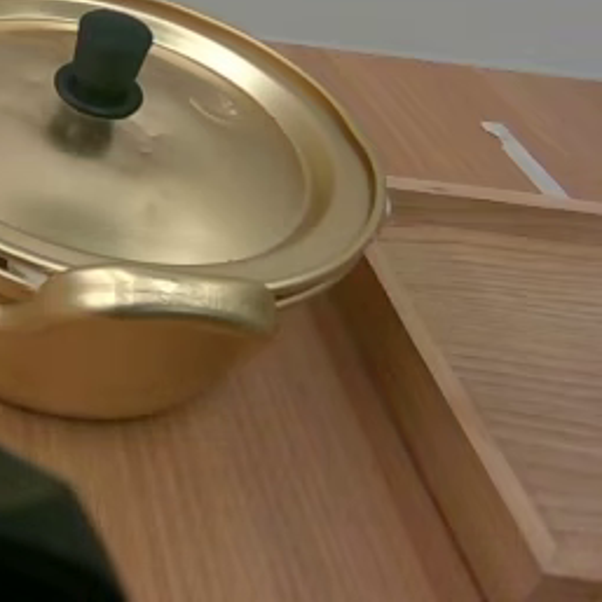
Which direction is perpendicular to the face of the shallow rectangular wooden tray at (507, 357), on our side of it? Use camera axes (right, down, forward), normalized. (0.35, -0.70, -0.62)
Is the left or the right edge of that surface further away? the right edge
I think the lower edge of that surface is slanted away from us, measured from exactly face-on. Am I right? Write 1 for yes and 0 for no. 0
